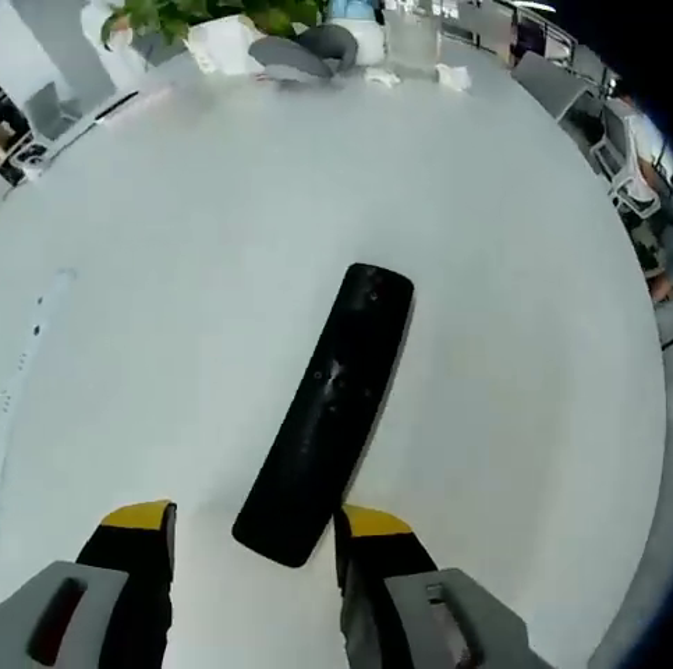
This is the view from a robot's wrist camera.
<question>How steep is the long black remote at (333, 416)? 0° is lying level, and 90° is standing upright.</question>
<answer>1 degree</answer>
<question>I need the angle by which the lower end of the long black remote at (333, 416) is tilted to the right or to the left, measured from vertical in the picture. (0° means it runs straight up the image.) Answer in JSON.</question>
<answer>{"direction": "left", "degrees": 22}</answer>
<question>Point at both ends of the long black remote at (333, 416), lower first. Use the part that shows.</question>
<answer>(266, 558) and (383, 268)</answer>
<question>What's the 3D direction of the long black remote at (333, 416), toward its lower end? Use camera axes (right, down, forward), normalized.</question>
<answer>(-0.33, 0.87, -0.36)</answer>
